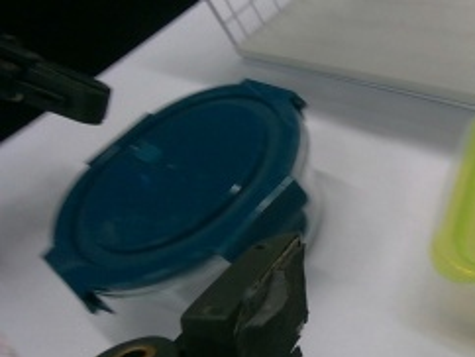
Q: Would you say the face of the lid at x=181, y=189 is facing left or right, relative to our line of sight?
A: Left
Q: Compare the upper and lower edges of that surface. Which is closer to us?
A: Lower
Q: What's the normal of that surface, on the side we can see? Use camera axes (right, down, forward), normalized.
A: [-0.51, -0.64, -0.57]
